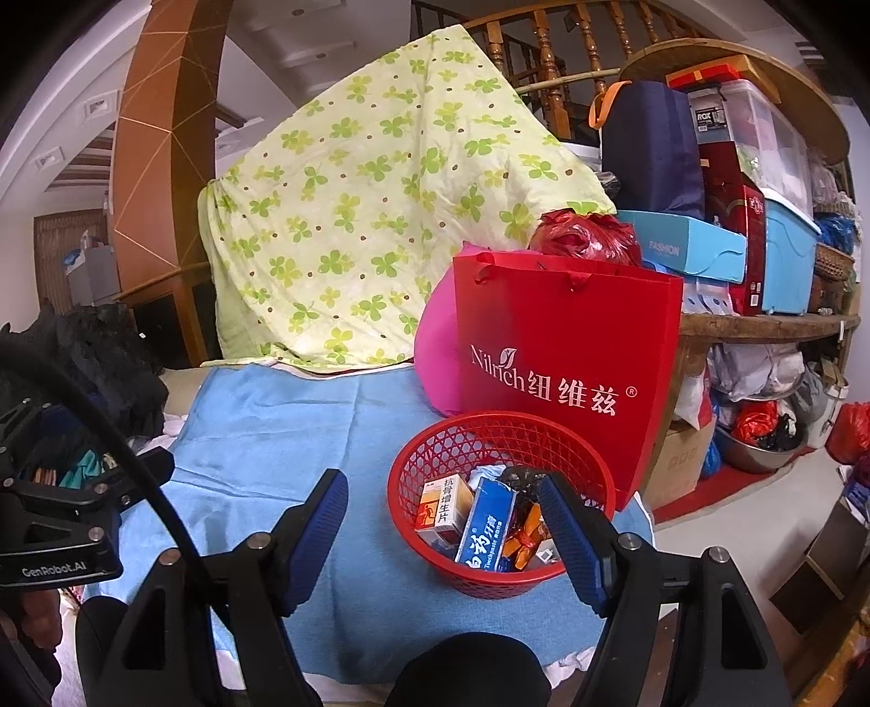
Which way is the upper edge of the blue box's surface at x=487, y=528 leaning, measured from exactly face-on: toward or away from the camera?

Away.

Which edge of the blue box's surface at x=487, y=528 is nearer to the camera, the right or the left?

Left.

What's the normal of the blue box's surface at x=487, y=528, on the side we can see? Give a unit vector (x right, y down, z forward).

x=0.23, y=-0.62, z=-0.75

